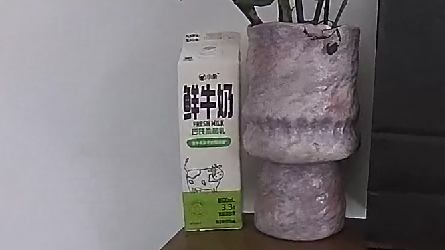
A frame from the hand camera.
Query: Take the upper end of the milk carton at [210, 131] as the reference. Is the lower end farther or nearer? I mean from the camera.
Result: Farther
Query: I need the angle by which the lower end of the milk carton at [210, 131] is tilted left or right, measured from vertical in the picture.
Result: Left by 1°
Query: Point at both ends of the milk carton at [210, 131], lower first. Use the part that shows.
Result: [211, 230] and [213, 32]
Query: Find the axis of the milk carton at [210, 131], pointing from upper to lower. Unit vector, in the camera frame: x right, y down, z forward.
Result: x=-0.01, y=0.99, z=0.13
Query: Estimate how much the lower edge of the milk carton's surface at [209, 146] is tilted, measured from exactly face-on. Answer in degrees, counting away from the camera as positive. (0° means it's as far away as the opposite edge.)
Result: 10
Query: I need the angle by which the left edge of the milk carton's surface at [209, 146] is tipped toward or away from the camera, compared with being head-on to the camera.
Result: Away by 7°
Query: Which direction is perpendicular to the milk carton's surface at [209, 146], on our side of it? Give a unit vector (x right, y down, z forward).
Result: x=-0.09, y=0.14, z=-0.99
